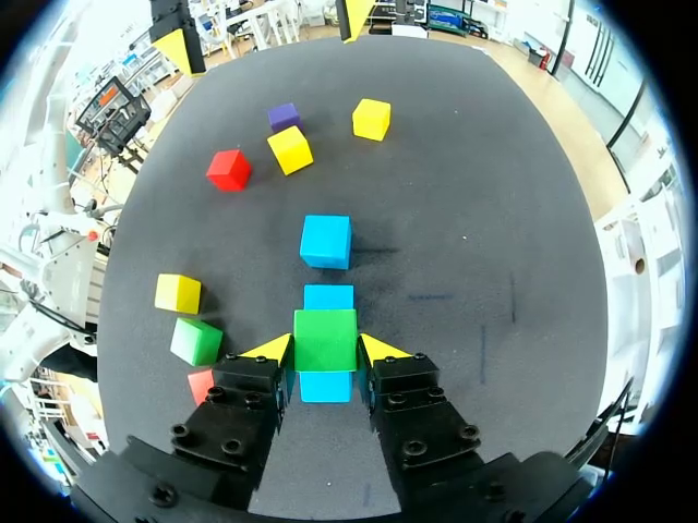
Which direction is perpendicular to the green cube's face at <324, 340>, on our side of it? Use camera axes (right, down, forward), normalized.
(0.05, -0.35, -0.93)
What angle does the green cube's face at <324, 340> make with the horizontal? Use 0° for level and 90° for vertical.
8°
